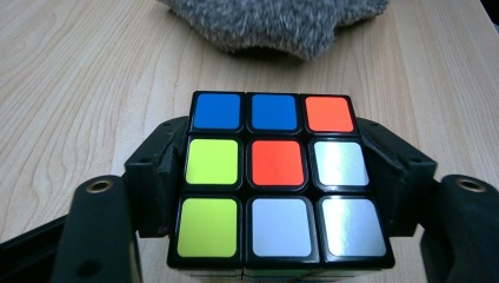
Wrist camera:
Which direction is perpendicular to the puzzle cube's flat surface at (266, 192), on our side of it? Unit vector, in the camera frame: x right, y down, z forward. (-0.01, -0.57, -0.82)
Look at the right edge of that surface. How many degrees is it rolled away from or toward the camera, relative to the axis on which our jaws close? toward by 1°
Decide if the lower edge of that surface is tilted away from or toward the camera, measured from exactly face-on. toward
